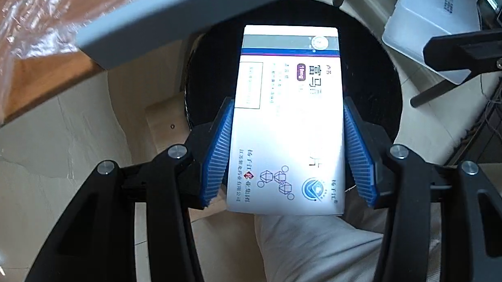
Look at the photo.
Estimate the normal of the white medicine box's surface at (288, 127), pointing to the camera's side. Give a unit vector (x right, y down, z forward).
(-0.10, -0.13, -0.99)
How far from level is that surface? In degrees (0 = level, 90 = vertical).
4°.
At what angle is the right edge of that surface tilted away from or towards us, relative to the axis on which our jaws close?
1° away.
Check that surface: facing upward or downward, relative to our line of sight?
Up.
